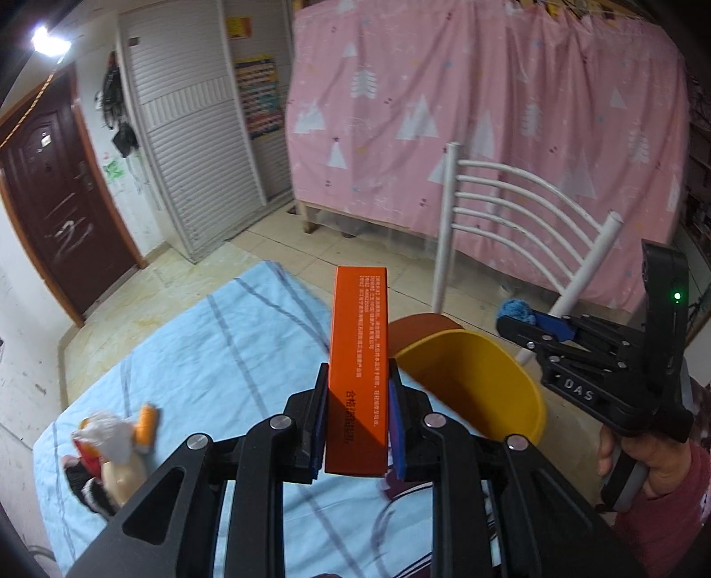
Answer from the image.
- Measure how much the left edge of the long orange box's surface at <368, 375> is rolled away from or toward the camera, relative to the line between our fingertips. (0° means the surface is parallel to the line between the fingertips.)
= away by 2 deg
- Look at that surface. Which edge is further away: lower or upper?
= upper
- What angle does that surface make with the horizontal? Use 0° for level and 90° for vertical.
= 15 deg
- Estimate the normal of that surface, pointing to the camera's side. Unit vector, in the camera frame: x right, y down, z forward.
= (-0.03, -0.51, -0.86)
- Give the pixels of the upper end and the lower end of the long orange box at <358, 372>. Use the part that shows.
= <362, 266> and <354, 477>
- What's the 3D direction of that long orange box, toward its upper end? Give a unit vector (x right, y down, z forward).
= (0.04, -0.86, 0.50)
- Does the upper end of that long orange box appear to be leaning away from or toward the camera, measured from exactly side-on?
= away
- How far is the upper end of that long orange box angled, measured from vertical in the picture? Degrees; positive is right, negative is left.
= 2
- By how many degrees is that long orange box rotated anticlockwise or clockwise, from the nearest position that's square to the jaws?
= clockwise by 3 deg
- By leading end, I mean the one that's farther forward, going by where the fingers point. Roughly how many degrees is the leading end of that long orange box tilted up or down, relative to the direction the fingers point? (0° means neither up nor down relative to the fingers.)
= up by 47 deg
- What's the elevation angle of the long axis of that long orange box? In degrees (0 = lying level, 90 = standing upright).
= 14 deg
